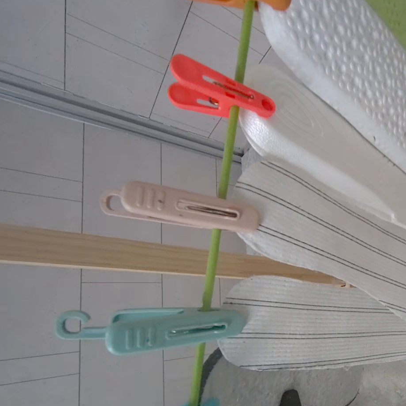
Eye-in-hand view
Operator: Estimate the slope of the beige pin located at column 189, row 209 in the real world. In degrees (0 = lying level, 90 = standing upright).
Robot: 77°.
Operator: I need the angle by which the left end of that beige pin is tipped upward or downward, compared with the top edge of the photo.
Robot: 9° up.
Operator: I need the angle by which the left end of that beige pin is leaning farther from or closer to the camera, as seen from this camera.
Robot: 2° closer.
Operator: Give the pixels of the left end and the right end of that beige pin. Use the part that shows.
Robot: column 101, row 195 and column 259, row 220
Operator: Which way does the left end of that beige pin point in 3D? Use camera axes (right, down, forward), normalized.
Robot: (-0.99, -0.13, -0.06)
